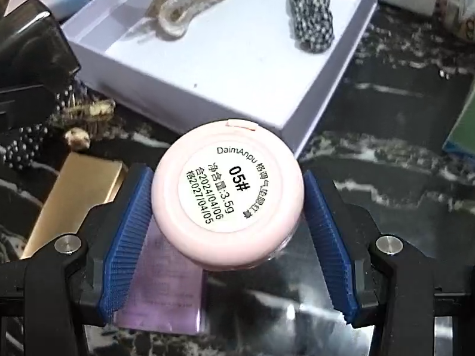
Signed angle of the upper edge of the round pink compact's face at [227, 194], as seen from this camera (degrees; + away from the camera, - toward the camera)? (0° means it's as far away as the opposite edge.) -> 16
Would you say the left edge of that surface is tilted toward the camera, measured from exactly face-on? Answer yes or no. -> No.
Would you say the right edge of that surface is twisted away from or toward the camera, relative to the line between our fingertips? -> Toward the camera.
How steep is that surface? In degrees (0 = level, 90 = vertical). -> 9 deg.
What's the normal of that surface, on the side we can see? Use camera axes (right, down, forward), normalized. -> (-0.12, -0.31, -0.94)
